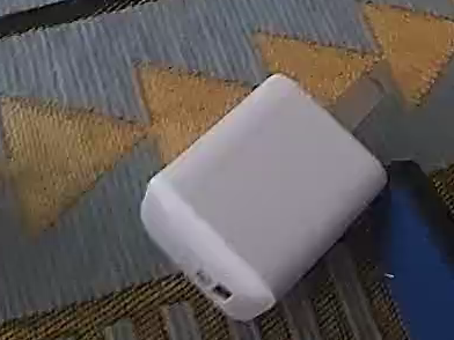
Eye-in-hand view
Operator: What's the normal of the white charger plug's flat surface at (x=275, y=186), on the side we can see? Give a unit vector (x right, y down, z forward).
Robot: (0.21, -0.30, -0.93)
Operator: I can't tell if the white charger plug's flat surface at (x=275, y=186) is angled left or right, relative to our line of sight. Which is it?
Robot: Right
